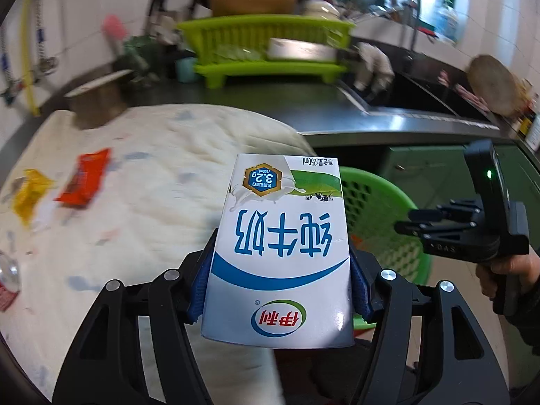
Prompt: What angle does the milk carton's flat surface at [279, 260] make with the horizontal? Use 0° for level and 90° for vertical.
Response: 6 degrees

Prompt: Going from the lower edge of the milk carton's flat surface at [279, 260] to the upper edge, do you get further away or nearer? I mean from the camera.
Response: Further away

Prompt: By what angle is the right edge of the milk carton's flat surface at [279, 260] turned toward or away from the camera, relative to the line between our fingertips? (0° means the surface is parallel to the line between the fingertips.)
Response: 0 degrees

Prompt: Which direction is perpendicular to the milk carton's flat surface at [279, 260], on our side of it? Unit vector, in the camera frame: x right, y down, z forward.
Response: (-0.03, -0.55, -0.84)

